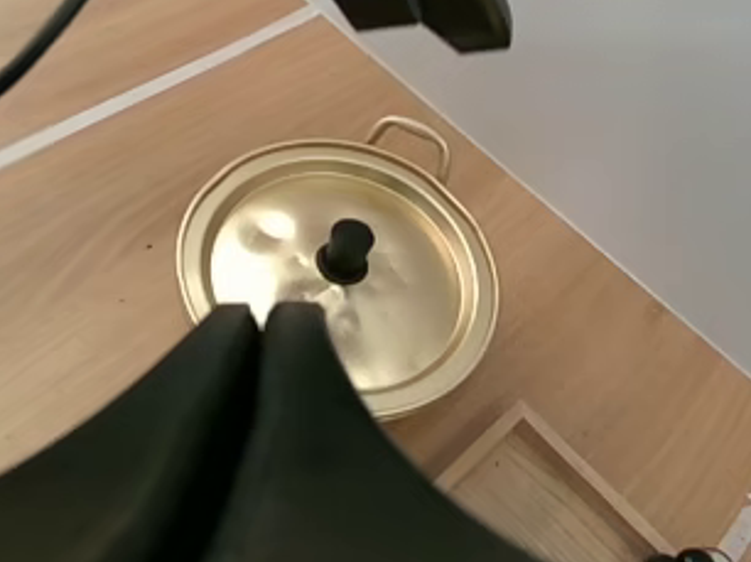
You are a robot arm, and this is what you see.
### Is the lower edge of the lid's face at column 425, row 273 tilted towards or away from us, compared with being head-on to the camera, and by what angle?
towards by 37°

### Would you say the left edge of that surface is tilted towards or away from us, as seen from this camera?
towards

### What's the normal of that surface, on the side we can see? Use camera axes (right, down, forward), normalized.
x=0.24, y=-0.57, z=-0.79

